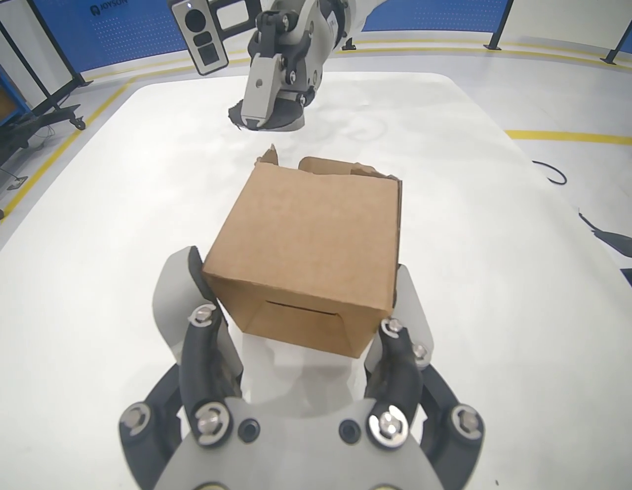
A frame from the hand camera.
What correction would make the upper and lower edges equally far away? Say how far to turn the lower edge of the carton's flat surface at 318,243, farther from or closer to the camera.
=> Turn it 40° farther from the camera
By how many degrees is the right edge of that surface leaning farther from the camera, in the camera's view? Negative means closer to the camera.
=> 3
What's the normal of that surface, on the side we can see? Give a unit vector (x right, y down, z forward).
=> [0.03, -0.63, -0.77]
